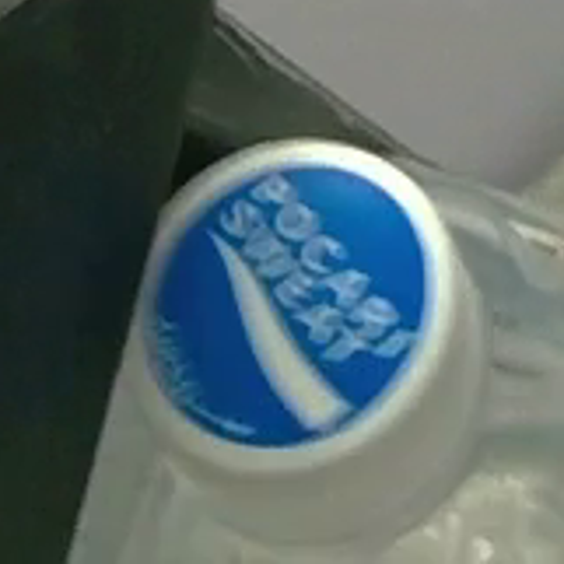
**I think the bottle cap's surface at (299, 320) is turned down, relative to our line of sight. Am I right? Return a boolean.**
False

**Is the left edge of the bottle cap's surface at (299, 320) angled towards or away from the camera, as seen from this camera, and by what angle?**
13° away from the camera

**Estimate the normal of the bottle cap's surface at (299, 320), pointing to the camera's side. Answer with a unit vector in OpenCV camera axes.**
(-0.23, -0.25, -0.94)

